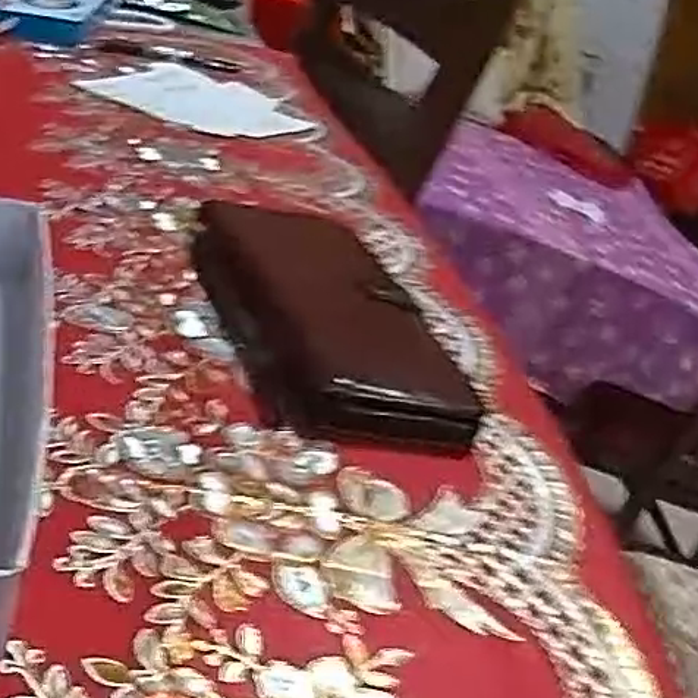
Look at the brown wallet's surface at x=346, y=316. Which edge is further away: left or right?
Right.

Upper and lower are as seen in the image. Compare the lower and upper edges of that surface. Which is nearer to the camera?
Lower.

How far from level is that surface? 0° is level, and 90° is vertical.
1 degree.

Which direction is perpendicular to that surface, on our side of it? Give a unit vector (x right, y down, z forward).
[0.32, -0.83, -0.45]

